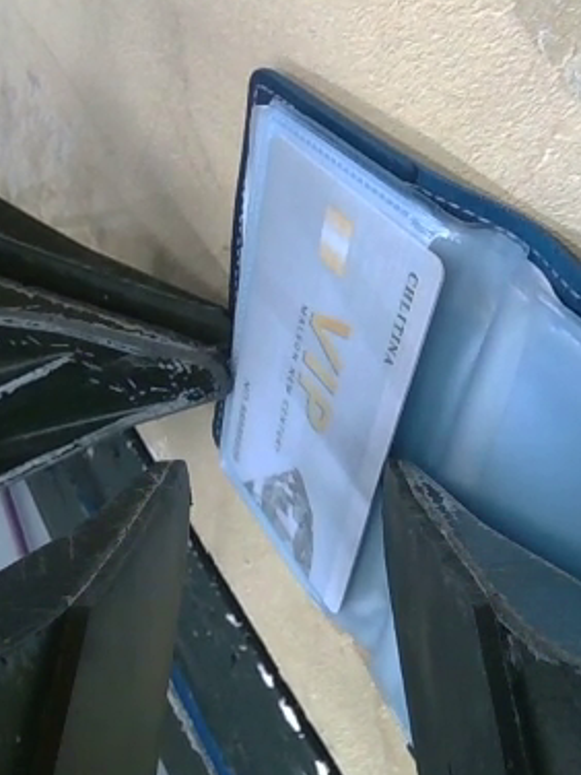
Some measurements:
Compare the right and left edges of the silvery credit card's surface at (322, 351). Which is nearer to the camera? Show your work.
Normal (right, down, forward): (-0.85, 0.22, -0.47)
Result: Right.
